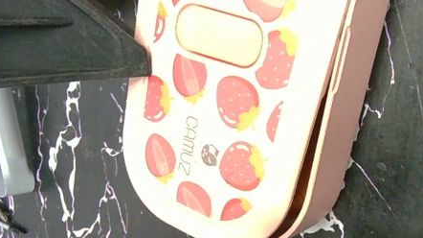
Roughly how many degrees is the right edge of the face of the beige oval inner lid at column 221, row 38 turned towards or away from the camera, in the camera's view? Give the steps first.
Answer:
Normal (right, down, forward): [-0.59, 0.03, -0.80]
Result: 35° towards.
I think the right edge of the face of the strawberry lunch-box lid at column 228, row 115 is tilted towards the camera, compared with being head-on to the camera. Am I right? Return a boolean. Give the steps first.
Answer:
Normal (right, down, forward): [-0.60, 0.01, -0.80]
Result: True
